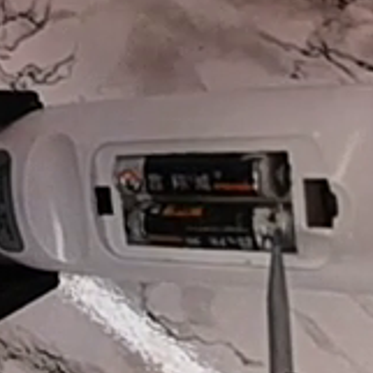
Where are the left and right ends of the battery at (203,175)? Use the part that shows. (116,175) and (290,175)
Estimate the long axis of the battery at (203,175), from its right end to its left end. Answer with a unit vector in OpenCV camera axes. x=-0.83, y=-0.01, z=0.55
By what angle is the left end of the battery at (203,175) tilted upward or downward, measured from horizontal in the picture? 0 deg
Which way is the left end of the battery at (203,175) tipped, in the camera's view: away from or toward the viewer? away
